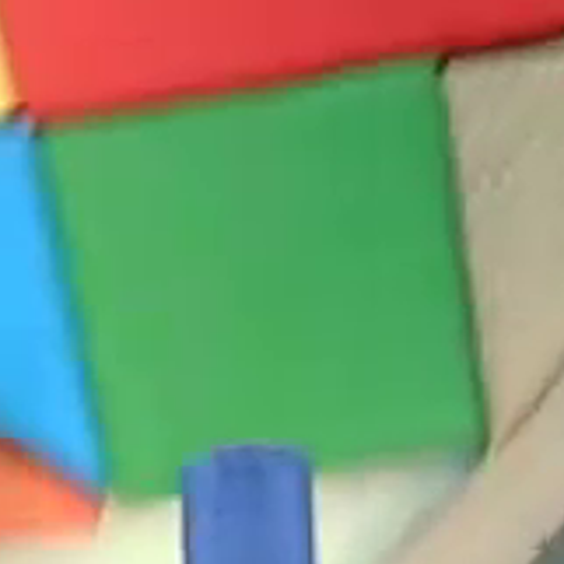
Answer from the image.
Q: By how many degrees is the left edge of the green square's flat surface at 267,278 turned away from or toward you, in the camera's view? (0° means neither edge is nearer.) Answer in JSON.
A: {"direction": "away", "degrees": 2}
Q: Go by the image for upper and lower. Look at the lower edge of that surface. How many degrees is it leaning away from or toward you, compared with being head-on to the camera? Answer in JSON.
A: {"direction": "away", "degrees": 14}
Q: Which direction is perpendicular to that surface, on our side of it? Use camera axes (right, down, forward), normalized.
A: x=-0.02, y=0.25, z=-0.97
